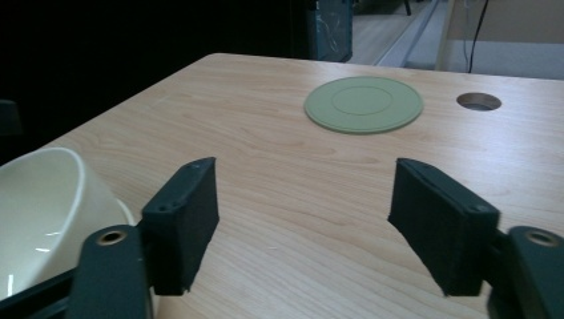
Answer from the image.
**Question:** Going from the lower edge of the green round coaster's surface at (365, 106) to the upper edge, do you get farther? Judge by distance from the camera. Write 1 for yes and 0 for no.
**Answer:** 1

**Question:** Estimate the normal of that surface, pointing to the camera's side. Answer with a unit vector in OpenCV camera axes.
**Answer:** (-0.14, -0.77, -0.63)

